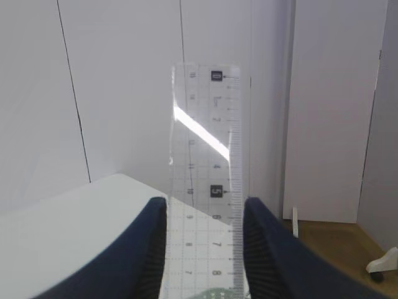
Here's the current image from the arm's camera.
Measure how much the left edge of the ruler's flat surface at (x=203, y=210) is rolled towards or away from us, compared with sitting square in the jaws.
towards by 4 degrees
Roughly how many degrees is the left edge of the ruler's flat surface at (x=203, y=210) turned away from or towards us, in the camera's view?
towards by 4 degrees
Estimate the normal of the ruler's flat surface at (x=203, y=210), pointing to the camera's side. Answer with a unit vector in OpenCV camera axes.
(0.06, -0.21, -0.98)
